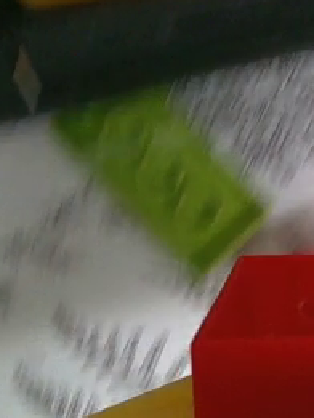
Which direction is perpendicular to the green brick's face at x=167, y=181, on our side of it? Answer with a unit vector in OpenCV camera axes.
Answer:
(-0.16, -0.01, -0.99)
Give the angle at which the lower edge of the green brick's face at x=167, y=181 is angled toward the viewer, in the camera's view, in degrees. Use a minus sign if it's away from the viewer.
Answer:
3
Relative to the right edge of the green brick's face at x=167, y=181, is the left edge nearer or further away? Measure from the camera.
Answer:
further away
